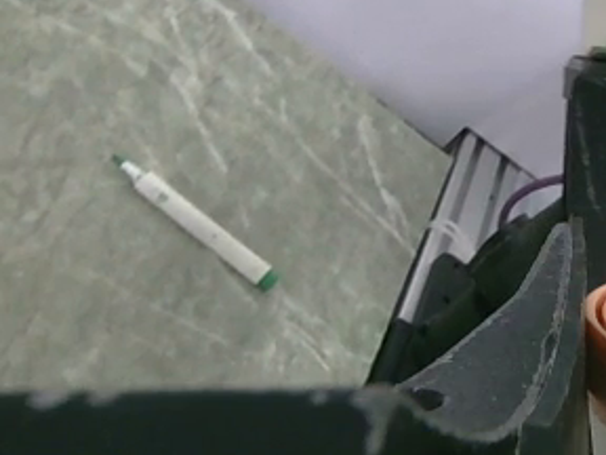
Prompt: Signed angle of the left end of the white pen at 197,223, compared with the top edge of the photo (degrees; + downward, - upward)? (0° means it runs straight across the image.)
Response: -38

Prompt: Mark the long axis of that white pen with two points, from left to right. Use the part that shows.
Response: 114,157 and 274,285

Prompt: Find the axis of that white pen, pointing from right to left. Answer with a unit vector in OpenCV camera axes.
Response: x=-0.75, y=-0.66, z=0.03

